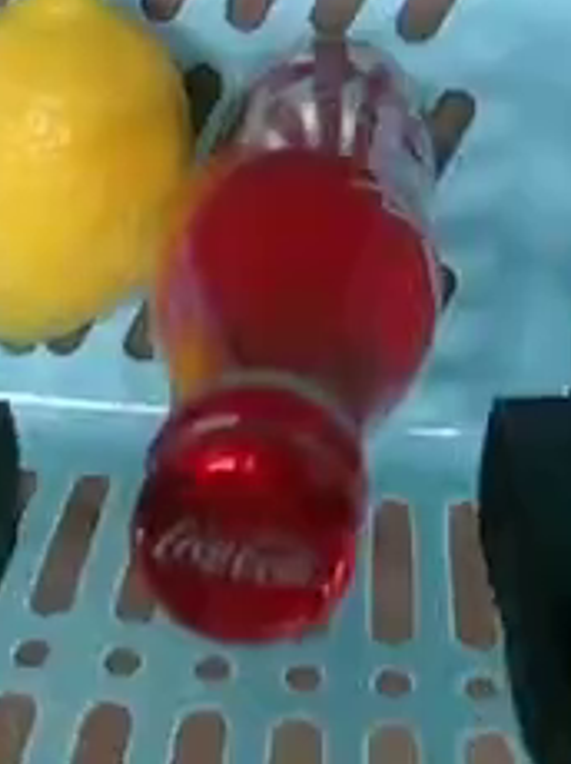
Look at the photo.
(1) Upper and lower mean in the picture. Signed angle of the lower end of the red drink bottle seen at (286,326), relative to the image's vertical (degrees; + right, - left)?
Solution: -10
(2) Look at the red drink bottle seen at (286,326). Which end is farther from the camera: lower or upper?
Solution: The upper end.
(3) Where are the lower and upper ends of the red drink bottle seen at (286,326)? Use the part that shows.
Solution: (228,639) and (338,41)
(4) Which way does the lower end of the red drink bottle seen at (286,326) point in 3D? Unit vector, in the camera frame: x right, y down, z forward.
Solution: [-0.10, 0.58, -0.81]
